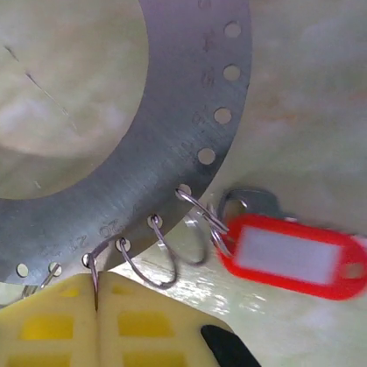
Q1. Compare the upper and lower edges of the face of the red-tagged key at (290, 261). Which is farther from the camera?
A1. the lower edge

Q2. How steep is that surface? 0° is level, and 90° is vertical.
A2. 2 degrees

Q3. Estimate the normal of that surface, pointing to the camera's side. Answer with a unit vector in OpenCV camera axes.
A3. (0.04, 0.18, -0.98)

